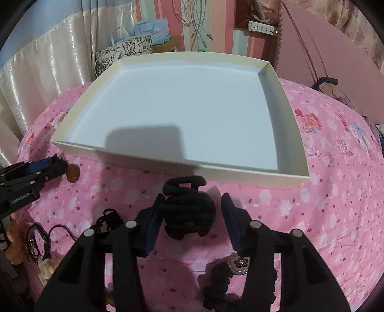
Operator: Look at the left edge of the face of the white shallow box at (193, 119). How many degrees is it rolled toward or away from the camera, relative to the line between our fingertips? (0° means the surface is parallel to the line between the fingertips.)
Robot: away by 3 deg
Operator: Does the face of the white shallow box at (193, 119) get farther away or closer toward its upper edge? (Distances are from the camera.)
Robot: farther away
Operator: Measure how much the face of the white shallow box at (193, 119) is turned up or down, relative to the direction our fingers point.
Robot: up by 44 deg
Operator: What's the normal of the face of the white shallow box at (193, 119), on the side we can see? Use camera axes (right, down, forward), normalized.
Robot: [-0.05, -0.50, -0.87]
